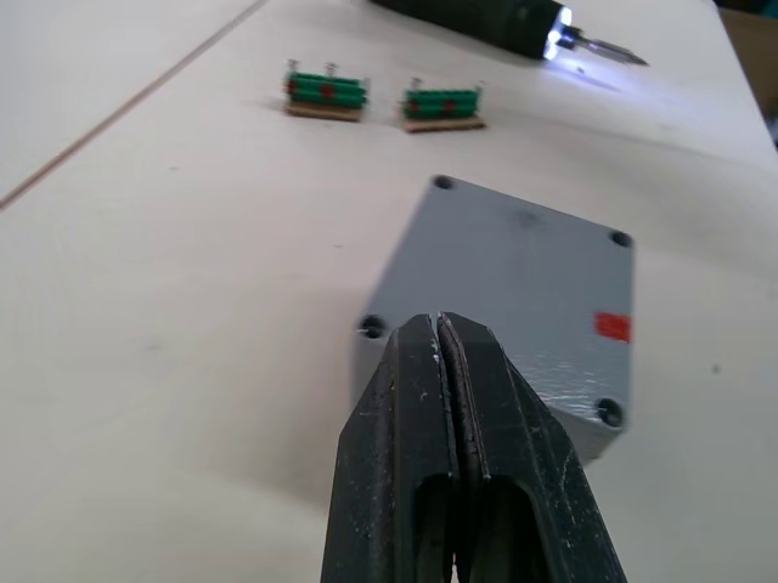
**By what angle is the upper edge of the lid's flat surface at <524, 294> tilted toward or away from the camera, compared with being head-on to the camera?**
away by 41 deg

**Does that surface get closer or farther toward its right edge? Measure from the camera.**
farther

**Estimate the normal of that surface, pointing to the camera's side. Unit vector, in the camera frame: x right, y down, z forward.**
x=0.11, y=-0.62, z=-0.78

